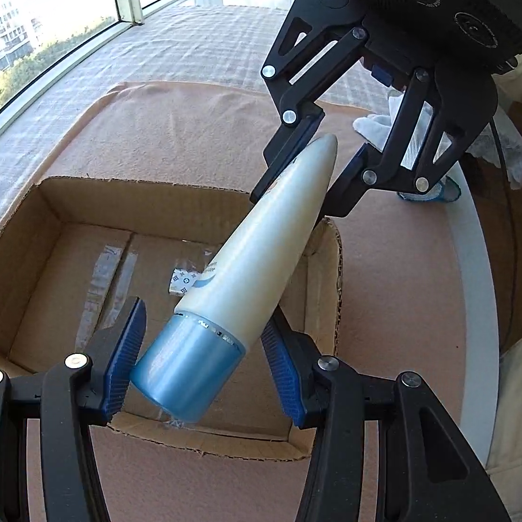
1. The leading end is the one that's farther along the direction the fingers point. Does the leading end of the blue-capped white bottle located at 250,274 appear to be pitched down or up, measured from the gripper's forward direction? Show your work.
Ends: upper 333,135; lower 155,405
Axis, lower to upper (right, down, forward): x=0.45, y=-0.71, z=0.55
Fingers: x=-0.20, y=-0.37, z=0.91
Result: up
